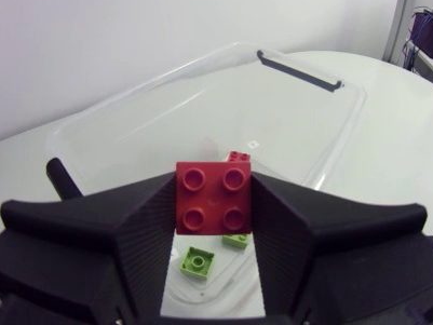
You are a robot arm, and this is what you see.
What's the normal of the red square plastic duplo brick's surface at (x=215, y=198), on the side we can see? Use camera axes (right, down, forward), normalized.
[0.04, -0.03, -1.00]
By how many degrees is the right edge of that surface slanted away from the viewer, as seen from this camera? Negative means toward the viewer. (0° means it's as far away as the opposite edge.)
2
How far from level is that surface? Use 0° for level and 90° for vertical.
40°
